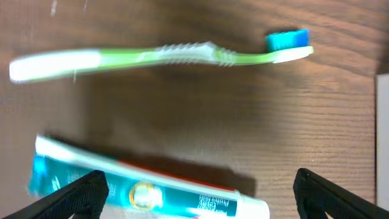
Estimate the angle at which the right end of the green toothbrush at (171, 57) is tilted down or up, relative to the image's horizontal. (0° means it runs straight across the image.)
Up by 2 deg
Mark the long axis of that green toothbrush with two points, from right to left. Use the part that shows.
(313, 52) and (5, 64)
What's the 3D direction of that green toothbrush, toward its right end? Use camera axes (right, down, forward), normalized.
x=0.99, y=-0.07, z=0.10
